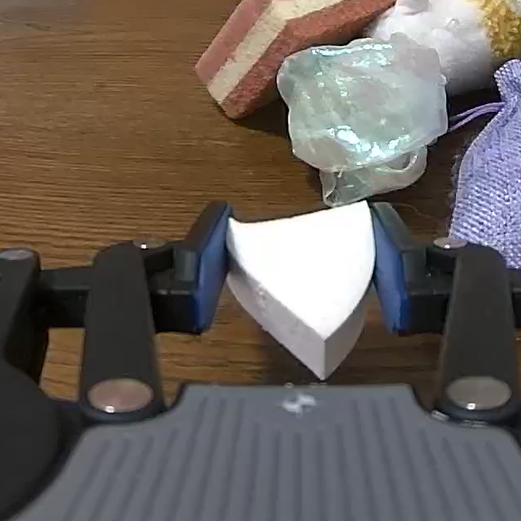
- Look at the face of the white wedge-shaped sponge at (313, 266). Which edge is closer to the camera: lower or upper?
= The lower edge.
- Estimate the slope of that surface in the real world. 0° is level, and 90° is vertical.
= 9°.
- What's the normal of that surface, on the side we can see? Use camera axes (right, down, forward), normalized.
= (-0.04, -0.59, -0.80)
